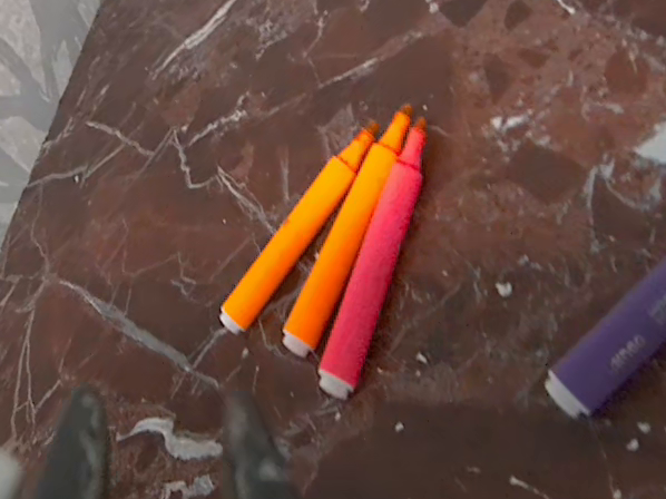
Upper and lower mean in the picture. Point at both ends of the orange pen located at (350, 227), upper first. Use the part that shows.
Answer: (403, 106) and (295, 353)
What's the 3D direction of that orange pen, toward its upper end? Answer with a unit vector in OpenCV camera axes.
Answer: [0.45, -0.88, 0.13]
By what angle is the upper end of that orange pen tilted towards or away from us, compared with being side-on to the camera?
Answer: away from us by 10 degrees
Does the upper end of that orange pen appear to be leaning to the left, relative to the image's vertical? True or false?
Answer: false
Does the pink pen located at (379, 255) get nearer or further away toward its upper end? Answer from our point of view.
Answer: further away
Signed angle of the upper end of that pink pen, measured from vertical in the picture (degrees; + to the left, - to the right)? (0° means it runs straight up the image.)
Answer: -19
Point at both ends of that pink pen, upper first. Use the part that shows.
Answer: (425, 122) and (329, 395)
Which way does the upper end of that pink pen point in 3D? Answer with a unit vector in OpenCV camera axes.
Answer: [0.39, -0.89, 0.23]
